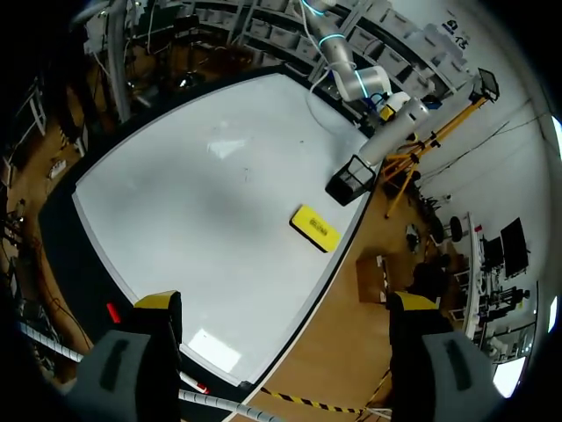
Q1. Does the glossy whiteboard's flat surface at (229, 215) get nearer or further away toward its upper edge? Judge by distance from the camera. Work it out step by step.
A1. Normal (right, down, forward): (0.34, -0.39, -0.86)
Result: Further away.

